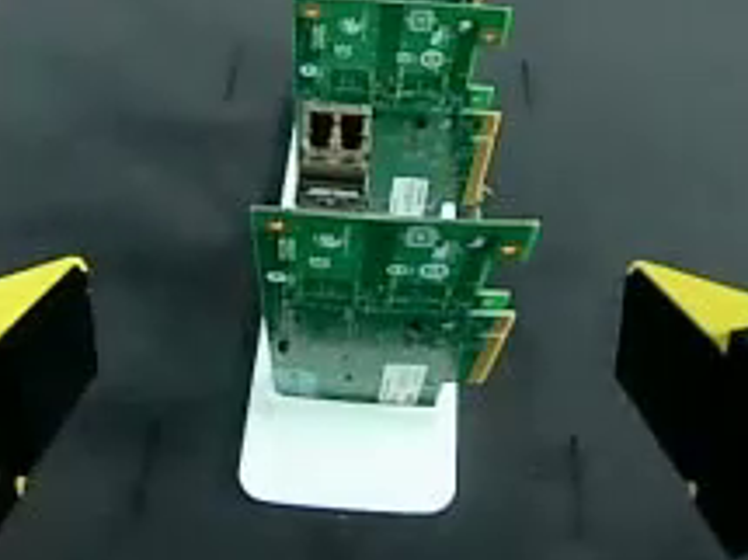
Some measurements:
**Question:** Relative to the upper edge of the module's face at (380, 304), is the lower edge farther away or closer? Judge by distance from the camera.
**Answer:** farther away

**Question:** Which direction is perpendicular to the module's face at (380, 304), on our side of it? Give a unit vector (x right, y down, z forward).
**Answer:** (-0.03, 0.86, -0.51)

